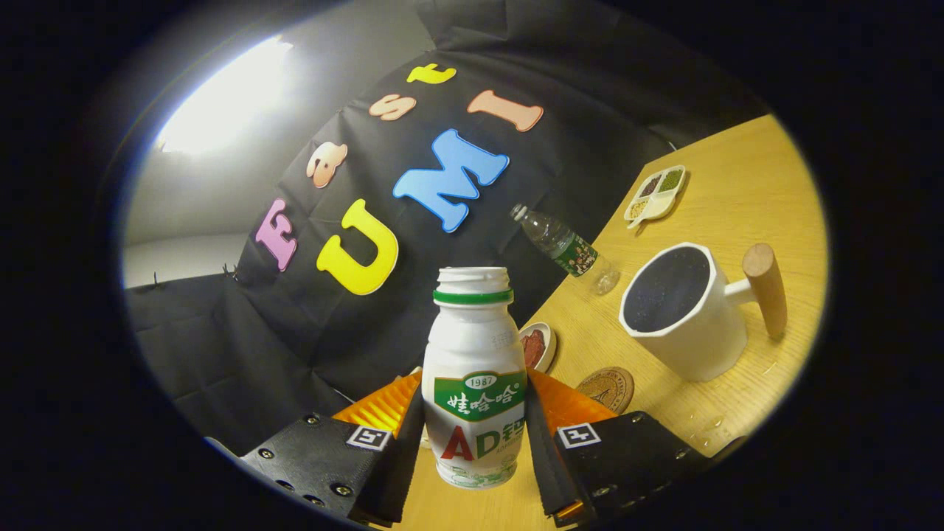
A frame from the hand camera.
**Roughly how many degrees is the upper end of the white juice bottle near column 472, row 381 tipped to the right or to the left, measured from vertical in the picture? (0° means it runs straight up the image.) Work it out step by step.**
Ends: upper column 468, row 267; lower column 478, row 489
Result: 3 deg to the left

